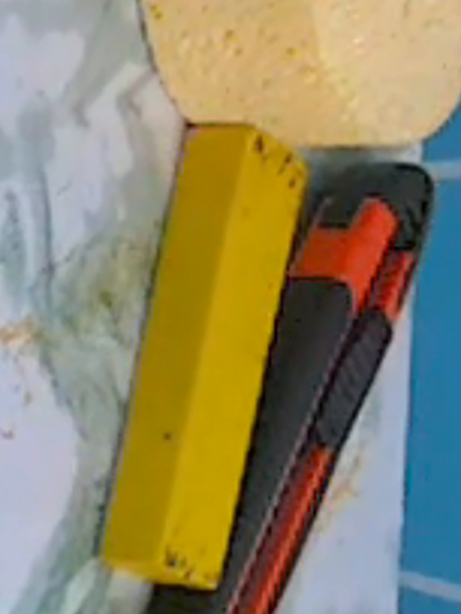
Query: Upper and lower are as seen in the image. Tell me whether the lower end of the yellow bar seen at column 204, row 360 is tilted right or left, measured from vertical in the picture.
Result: left
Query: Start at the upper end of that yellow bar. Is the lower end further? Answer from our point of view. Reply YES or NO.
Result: NO
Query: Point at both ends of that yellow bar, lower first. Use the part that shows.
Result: column 158, row 585 and column 251, row 128
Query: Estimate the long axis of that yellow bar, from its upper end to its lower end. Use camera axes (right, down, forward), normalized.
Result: x=-0.16, y=0.97, z=-0.18
